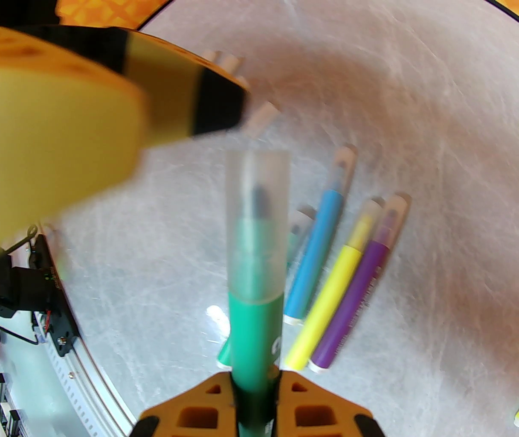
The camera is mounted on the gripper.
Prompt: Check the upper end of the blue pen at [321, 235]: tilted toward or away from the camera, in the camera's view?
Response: Away.

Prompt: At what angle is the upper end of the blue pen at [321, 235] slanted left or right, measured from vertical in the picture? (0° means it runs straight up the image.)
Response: Right by 18 degrees.

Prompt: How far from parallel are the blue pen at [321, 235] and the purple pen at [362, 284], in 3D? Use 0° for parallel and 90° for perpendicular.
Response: 8 degrees.

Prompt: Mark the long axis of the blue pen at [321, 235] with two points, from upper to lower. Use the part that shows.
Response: [348, 144] and [289, 324]

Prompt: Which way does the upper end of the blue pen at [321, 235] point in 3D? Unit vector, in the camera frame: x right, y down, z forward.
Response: (0.35, -0.91, 0.22)

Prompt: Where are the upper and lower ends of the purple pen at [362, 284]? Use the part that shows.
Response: [401, 192] and [314, 371]

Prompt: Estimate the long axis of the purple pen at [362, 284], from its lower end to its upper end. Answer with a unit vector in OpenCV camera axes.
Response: (0.48, -0.86, 0.17)

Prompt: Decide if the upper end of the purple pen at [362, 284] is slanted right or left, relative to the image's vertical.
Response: Right.

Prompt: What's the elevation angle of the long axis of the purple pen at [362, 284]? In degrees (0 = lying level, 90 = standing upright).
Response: 6 degrees.

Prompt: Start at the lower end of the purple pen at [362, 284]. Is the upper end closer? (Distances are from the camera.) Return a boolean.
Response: False

